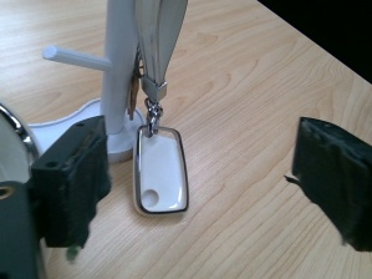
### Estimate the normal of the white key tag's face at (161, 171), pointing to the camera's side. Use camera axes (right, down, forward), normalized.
[0.30, -0.45, -0.84]

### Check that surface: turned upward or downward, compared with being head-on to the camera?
upward

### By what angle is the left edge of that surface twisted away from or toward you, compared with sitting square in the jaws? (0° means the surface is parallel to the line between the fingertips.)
toward me by 15 deg

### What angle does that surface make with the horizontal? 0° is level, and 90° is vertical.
8 deg

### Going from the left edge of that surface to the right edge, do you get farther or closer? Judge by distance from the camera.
farther

